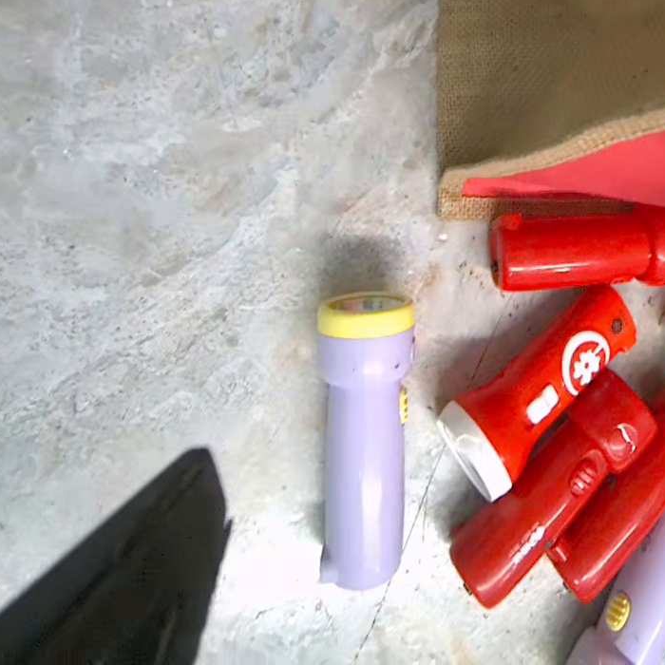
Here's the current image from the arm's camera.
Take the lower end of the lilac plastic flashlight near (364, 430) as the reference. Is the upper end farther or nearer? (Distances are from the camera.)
nearer

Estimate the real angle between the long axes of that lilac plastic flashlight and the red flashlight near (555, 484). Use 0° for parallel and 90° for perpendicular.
52°

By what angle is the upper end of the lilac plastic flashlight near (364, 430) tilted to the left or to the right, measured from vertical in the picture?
1° right

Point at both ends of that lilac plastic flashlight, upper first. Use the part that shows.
(365, 292) and (362, 590)

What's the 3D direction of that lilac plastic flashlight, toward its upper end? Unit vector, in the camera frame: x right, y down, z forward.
x=-0.04, y=-0.93, z=-0.35

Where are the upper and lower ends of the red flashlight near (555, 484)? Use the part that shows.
(634, 392) and (466, 587)

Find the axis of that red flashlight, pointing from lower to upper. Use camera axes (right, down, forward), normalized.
x=0.76, y=-0.64, z=-0.12

